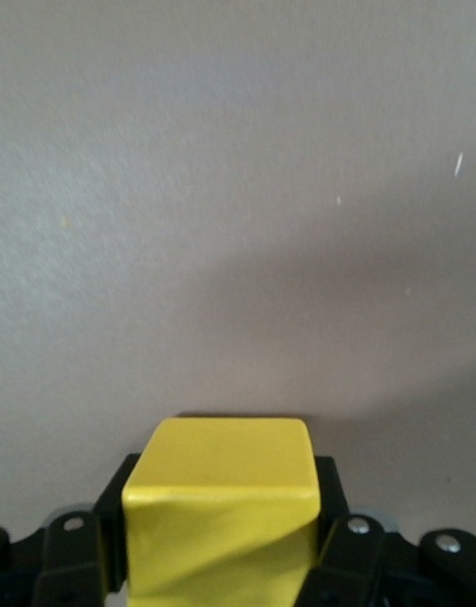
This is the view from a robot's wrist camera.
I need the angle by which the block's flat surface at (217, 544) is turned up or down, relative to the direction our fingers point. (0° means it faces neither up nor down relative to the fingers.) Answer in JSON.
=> {"direction": "down", "degrees": 3}
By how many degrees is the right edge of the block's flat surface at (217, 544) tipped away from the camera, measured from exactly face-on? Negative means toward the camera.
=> -5
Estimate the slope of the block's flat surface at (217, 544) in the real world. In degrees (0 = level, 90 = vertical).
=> 4°
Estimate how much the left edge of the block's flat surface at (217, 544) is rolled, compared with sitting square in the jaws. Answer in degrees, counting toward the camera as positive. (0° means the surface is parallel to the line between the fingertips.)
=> 0
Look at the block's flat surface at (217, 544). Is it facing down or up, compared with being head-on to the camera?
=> Down
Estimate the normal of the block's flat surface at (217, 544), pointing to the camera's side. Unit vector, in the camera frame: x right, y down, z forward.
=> [-0.05, 0.17, -0.99]
